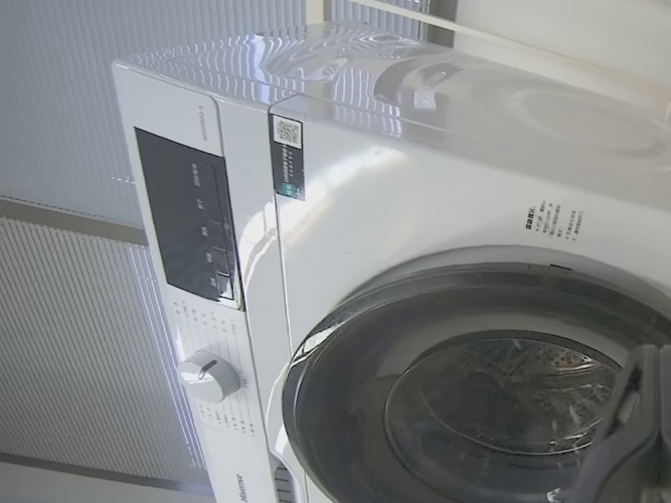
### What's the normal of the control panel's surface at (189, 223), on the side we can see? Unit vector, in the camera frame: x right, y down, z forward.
x=-0.53, y=0.43, z=-0.73

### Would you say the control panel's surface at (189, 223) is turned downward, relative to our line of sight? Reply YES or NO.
YES

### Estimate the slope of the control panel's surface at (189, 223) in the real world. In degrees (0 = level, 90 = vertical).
82 degrees

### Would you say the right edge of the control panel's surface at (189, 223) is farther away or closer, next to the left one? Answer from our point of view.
closer

